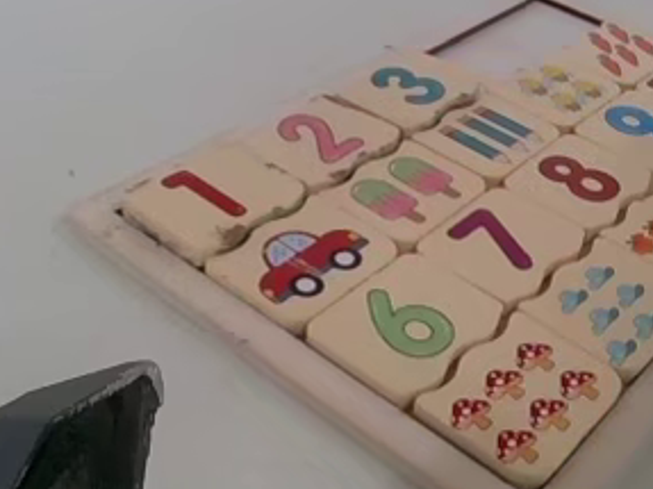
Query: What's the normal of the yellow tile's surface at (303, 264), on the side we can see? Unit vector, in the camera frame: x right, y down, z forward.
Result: x=0.06, y=-0.77, z=-0.64
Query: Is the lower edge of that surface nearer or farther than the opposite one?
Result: Nearer.
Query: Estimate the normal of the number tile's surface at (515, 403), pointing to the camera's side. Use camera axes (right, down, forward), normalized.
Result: x=0.08, y=-0.77, z=-0.63
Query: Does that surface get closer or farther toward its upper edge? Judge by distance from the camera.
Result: Farther.
